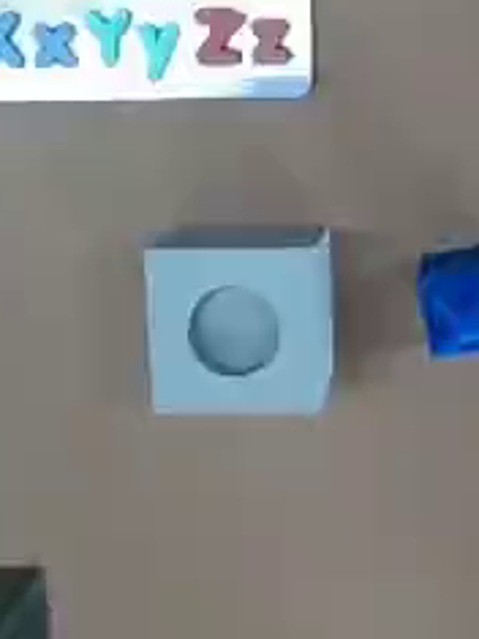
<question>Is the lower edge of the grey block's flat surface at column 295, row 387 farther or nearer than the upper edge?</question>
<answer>farther</answer>
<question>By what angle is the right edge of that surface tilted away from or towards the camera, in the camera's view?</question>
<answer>8° towards</answer>
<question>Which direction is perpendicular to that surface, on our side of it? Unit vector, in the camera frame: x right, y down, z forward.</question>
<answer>(-0.18, 0.23, -0.96)</answer>
